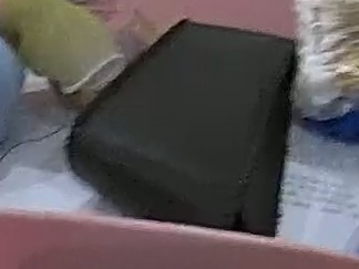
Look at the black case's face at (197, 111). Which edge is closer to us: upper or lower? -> Lower
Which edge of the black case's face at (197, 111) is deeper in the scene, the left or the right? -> Right
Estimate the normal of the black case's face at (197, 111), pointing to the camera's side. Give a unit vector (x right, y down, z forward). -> x=0.16, y=-0.85, z=-0.51
